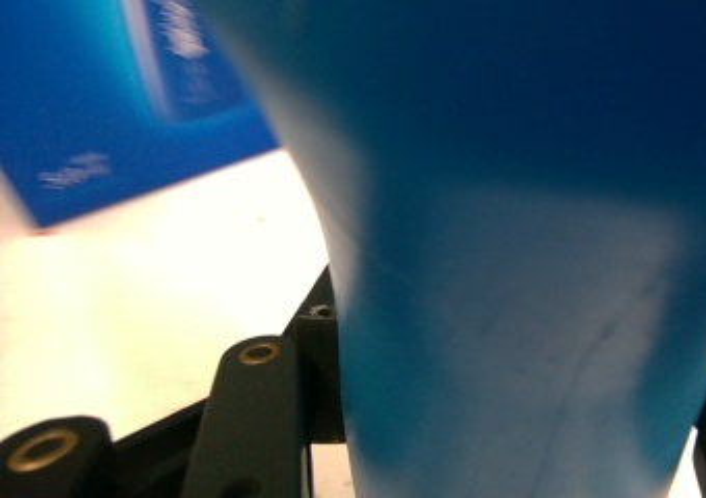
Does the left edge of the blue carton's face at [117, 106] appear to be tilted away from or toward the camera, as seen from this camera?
toward the camera
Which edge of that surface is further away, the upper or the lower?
the lower edge
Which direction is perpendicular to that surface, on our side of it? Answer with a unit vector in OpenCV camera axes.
[0.58, 0.49, -0.65]
